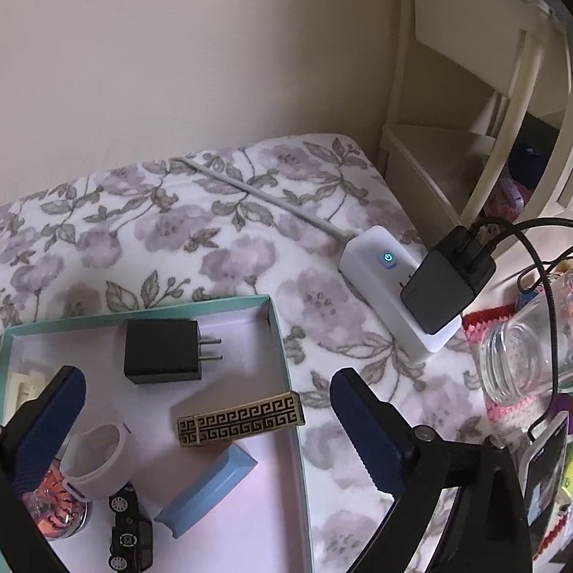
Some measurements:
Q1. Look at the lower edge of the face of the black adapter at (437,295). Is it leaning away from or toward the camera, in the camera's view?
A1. Away

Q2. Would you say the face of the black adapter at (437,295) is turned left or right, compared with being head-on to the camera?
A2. Left

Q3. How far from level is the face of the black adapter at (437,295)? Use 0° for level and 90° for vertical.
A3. 86°

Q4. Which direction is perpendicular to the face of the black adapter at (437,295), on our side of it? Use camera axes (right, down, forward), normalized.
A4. x=-0.81, y=0.50, z=-0.32

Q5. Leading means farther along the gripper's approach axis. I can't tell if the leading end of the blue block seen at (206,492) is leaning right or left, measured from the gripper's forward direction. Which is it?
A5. Right

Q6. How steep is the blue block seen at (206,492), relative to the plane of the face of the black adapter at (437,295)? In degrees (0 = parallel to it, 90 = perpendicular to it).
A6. 71°

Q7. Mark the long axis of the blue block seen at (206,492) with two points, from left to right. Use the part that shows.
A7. (164,529) and (246,451)

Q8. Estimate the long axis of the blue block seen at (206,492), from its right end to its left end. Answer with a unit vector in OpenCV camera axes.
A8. x=-0.57, y=0.68, z=-0.46

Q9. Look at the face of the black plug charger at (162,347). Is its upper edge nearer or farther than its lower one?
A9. Farther

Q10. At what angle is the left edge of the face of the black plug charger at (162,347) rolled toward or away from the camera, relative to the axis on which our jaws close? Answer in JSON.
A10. {"direction": "away", "degrees": 4}

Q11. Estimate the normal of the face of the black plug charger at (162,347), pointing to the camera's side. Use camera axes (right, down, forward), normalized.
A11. x=0.17, y=-0.51, z=-0.84

